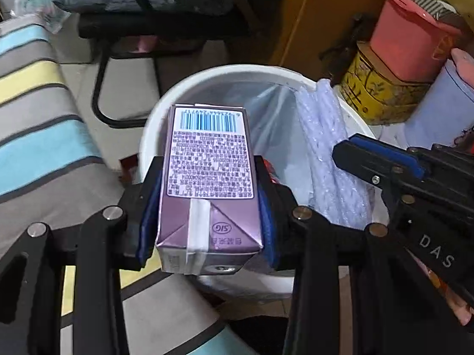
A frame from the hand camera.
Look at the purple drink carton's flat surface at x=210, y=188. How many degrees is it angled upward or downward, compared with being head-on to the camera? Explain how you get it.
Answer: Normal (right, down, forward): [0.16, -0.50, -0.85]
Result: 28 degrees upward.
